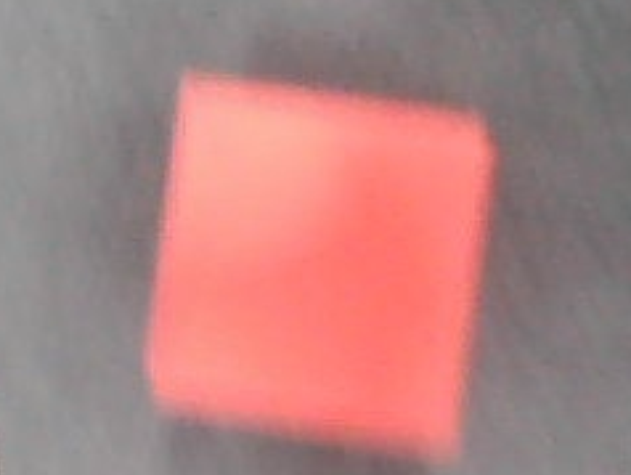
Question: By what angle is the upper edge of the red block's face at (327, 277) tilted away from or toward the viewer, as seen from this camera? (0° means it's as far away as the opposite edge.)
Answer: 4 degrees toward

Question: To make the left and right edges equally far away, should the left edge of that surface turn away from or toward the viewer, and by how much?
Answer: turn it 6 degrees toward the viewer

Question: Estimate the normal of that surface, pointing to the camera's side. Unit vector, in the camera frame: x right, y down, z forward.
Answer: [-0.11, 0.04, -0.99]

